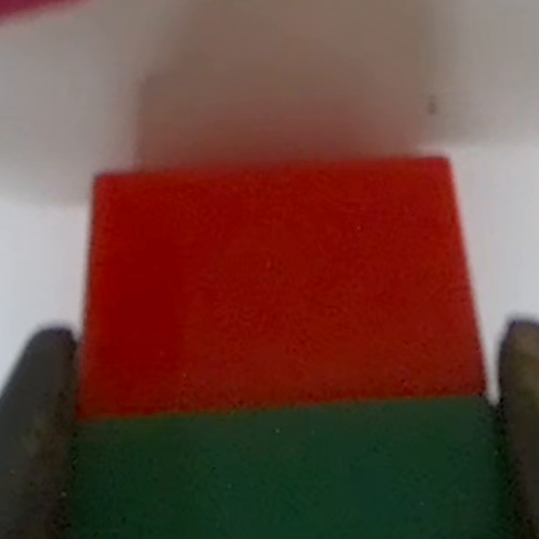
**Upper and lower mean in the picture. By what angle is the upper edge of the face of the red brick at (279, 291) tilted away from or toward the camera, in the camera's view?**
30 degrees away from the camera

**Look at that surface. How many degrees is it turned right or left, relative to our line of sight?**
2 degrees right

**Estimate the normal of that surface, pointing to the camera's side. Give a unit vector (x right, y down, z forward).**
(0.03, -0.51, -0.86)

